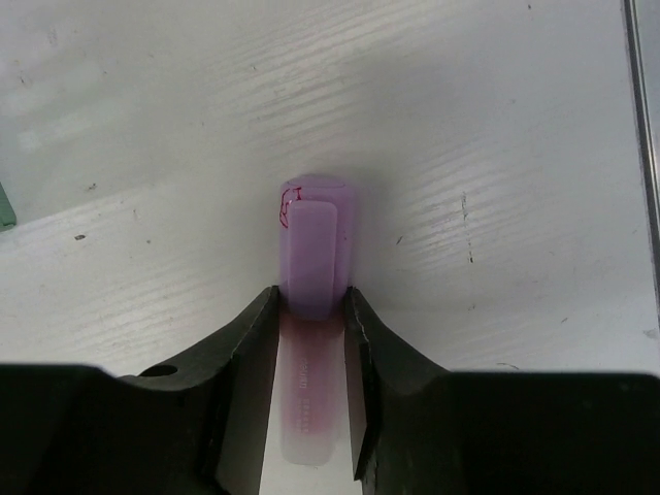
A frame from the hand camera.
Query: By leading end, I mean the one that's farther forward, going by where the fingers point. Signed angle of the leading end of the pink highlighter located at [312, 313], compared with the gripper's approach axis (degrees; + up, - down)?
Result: 63
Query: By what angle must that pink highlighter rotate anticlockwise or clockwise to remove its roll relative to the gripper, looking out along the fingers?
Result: turn it anticlockwise by 2°
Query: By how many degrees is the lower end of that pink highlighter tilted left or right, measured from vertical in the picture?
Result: left by 2°
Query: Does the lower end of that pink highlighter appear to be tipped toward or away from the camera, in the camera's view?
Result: away
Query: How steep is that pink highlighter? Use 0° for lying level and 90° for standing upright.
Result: 2°
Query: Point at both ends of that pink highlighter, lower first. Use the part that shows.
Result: [308, 464] and [316, 175]
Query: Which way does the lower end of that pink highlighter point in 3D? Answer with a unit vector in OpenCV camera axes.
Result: (-0.04, 0.92, 0.39)
